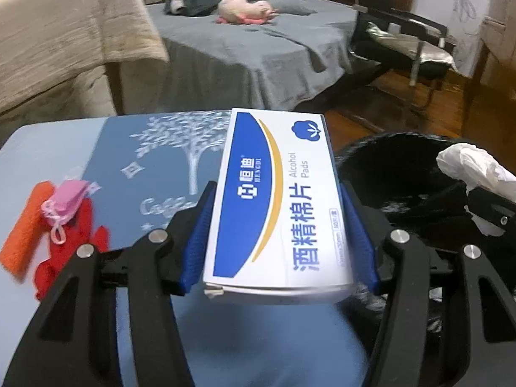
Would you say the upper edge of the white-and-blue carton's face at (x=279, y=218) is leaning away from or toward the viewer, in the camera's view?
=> away from the viewer
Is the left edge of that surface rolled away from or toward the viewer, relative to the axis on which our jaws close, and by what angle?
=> toward the viewer by 6 deg
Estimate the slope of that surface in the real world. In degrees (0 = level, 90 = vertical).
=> 7 deg
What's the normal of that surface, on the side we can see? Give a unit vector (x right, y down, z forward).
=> [0.05, -0.55, -0.83]
